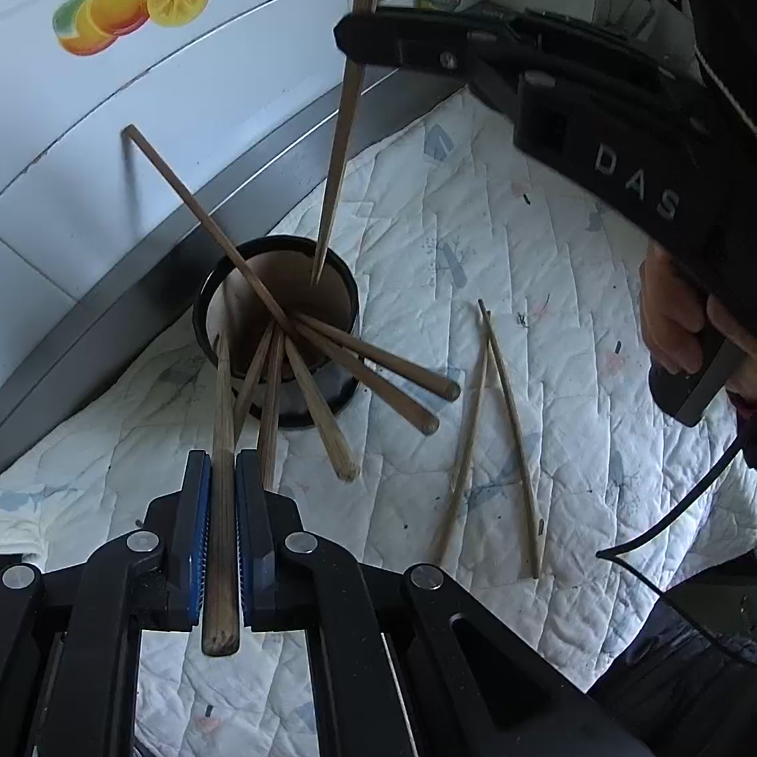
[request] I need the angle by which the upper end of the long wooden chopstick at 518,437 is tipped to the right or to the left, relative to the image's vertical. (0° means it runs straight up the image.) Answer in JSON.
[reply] {"direction": "left", "degrees": 12}
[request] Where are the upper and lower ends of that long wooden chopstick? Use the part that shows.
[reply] 478,299 and 537,579
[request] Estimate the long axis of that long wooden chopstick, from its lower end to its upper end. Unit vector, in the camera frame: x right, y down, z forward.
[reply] (-0.22, -0.94, 0.27)
